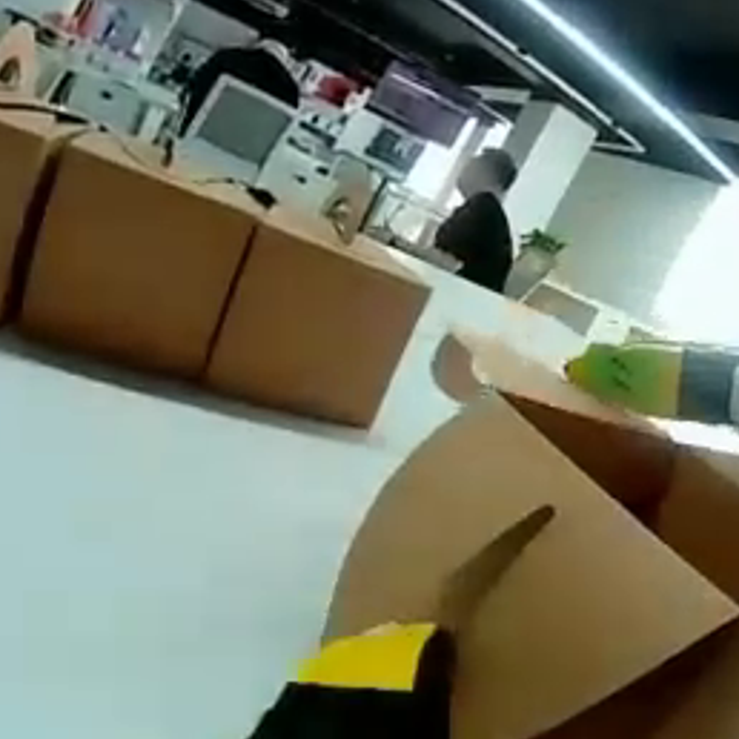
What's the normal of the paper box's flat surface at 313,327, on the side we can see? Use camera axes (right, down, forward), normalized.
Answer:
[0.31, 0.42, -0.85]
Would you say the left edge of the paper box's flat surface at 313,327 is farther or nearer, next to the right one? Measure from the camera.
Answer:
nearer
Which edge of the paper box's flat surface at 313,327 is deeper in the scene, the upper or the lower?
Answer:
the lower edge
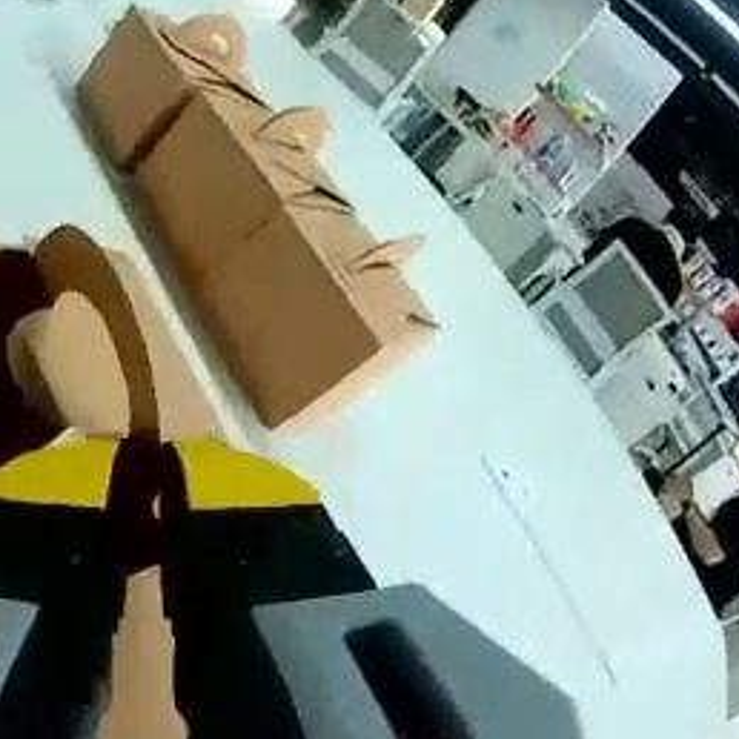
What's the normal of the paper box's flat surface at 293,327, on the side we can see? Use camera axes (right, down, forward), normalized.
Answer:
[-0.42, 0.14, -0.90]
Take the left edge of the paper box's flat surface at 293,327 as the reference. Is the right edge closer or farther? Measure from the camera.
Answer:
closer
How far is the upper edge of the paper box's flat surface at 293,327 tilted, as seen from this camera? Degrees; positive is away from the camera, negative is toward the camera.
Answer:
-5
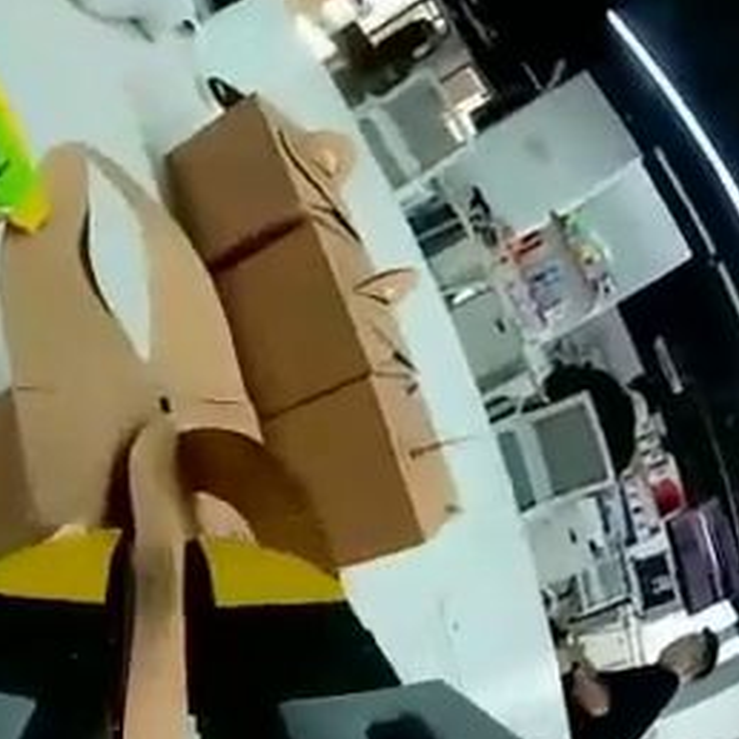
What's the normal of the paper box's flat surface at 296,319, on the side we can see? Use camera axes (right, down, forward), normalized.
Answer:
[-0.35, -0.06, -0.93]
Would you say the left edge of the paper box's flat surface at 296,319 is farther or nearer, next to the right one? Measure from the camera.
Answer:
farther
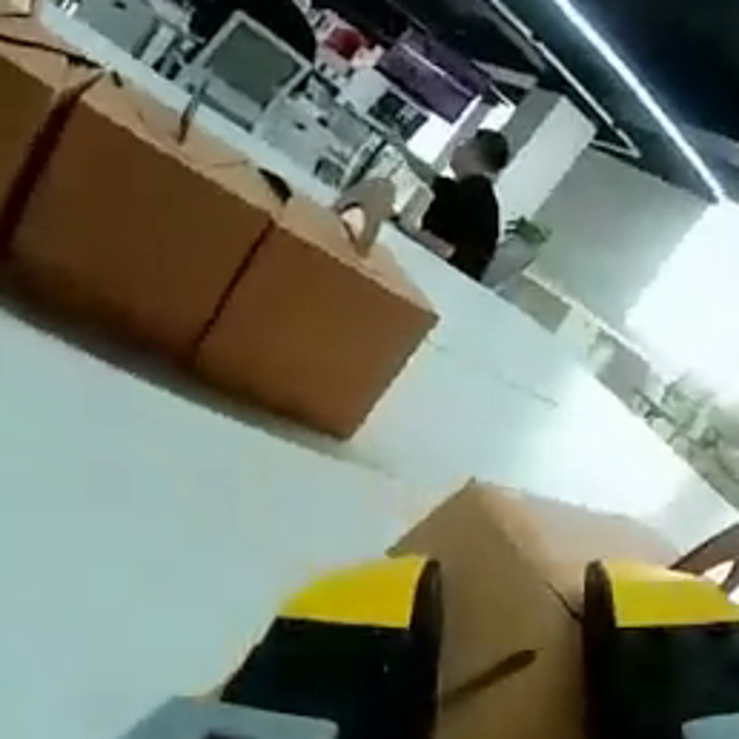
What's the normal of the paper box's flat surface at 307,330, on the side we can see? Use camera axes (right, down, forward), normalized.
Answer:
[0.27, 0.54, -0.80]
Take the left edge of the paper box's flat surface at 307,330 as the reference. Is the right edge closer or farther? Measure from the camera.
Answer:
farther
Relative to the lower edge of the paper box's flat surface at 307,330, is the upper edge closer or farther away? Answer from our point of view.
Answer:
closer
